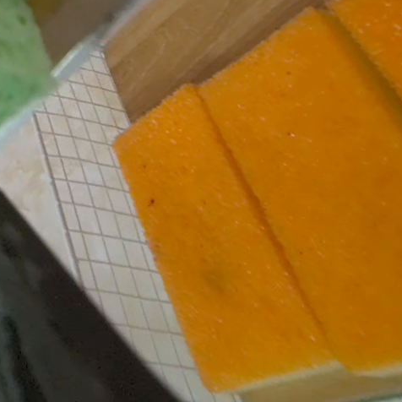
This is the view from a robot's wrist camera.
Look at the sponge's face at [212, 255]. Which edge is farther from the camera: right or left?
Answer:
left
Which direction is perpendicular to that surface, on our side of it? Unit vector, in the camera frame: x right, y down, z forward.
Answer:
(-0.68, -0.02, -0.74)
